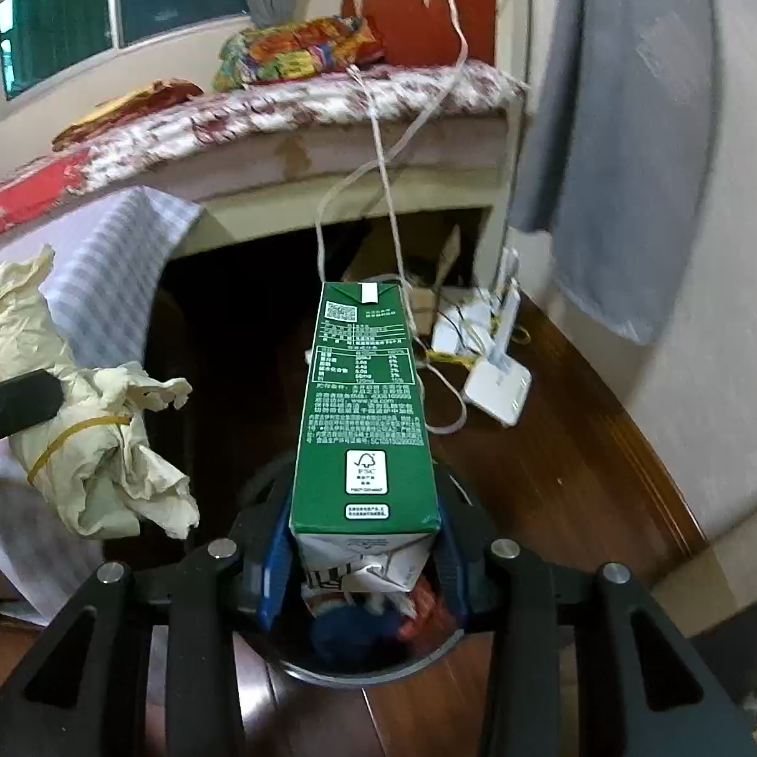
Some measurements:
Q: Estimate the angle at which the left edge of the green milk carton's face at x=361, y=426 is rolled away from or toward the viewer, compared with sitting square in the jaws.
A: 1 deg toward
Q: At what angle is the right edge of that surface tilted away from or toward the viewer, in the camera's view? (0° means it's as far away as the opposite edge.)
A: 2 deg away
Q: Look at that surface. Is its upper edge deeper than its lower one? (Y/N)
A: Y
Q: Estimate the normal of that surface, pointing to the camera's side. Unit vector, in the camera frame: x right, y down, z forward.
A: (0.06, -0.76, -0.65)
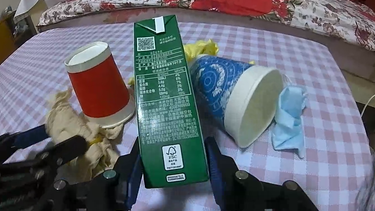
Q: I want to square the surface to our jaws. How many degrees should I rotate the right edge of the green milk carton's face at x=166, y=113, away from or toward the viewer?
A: turn it 6 deg away from the viewer
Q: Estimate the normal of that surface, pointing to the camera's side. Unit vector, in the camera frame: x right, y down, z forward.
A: (-0.03, -0.31, -0.95)
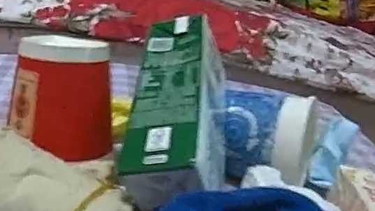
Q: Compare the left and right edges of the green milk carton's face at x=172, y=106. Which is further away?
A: left
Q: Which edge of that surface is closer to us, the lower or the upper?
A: lower
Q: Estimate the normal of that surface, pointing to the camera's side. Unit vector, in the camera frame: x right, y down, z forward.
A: (-0.25, -0.75, -0.61)
